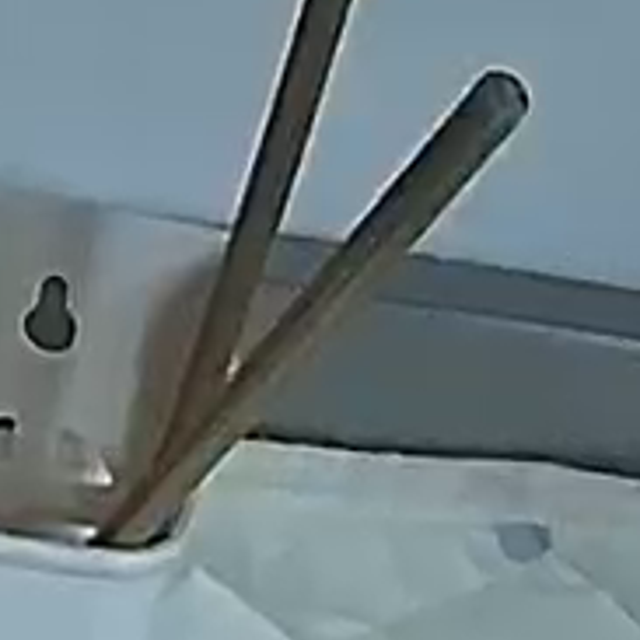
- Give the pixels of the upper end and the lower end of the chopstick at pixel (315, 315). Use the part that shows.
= (518, 80) and (106, 546)
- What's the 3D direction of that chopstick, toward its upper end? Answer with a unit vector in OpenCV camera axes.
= (0.50, -0.55, -0.66)
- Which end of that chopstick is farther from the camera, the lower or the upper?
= lower
